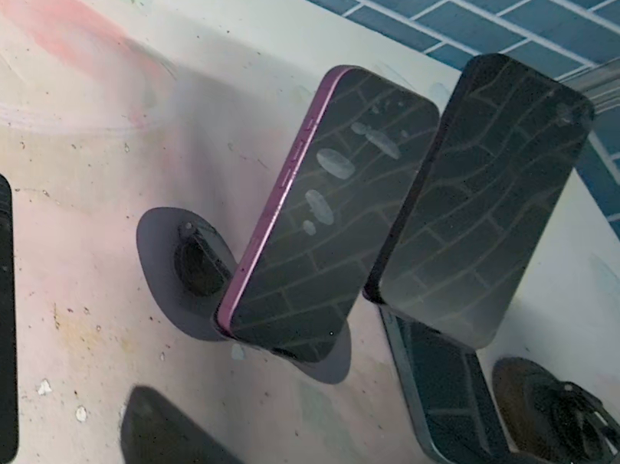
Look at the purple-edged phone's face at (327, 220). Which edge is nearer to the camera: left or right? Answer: left
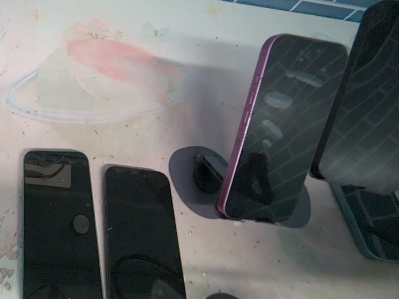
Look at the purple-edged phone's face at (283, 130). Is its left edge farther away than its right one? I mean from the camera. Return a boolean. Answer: false
